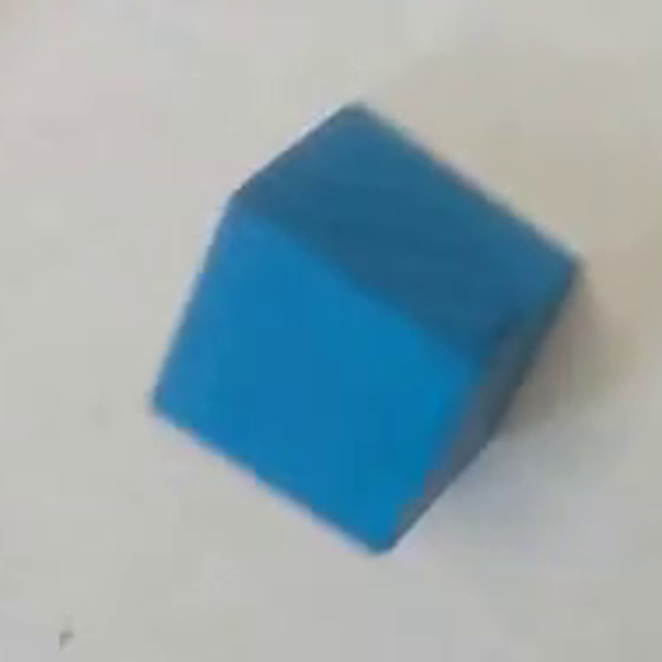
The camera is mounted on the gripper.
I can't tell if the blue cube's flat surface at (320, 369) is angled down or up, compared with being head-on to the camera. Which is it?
down
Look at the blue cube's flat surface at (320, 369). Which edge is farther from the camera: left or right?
the left edge
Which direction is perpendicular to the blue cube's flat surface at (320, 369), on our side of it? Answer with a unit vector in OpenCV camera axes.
[-0.45, 0.42, -0.78]
